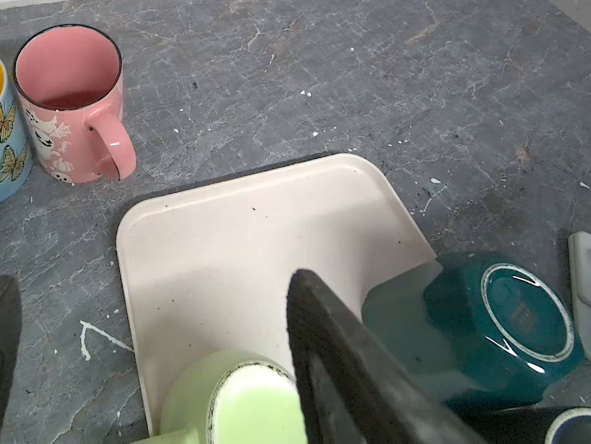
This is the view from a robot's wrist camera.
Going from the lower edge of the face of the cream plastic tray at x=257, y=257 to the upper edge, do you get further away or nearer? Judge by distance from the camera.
further away
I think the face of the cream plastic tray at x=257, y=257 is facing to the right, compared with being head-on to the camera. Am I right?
yes
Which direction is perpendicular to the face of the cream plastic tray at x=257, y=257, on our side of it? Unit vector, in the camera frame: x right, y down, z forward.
(0.34, -0.38, -0.86)
